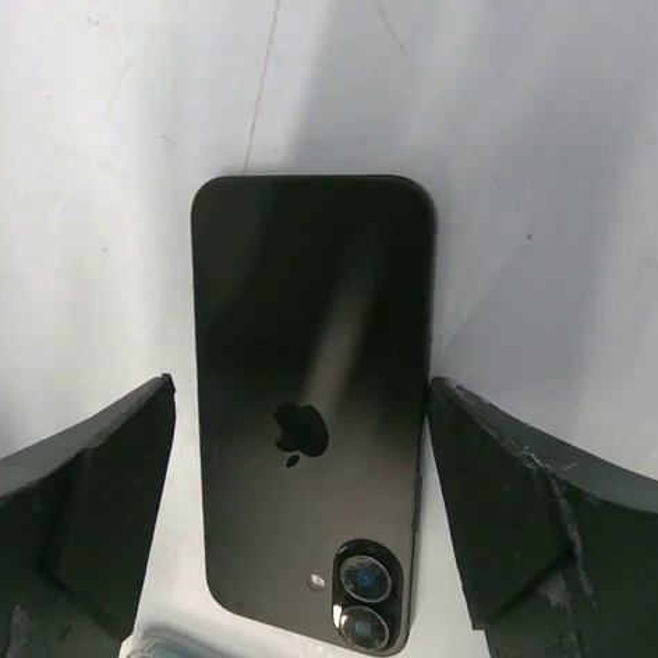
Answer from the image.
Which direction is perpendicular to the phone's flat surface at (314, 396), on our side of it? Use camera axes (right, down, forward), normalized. [-0.32, 0.25, -0.91]
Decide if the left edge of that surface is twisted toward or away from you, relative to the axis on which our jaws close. Away.
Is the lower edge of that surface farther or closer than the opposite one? Farther.
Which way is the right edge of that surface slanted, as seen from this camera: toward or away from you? Toward.
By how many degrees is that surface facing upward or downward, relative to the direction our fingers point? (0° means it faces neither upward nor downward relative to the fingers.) 36° up.
